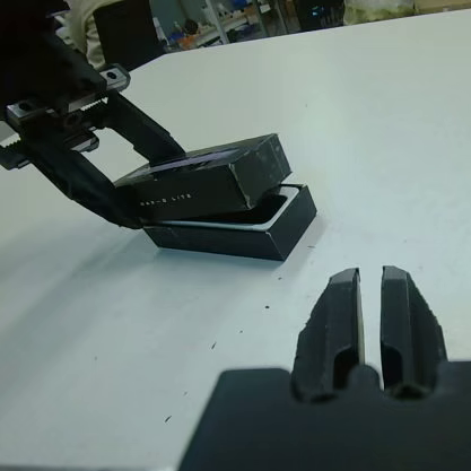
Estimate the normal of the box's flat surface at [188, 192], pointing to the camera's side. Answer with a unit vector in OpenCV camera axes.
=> (-0.61, 0.40, -0.69)
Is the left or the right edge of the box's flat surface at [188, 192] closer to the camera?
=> The right edge.
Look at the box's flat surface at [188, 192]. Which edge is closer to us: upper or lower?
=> The upper edge.
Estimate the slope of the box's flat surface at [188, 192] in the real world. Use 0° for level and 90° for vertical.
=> 72°.
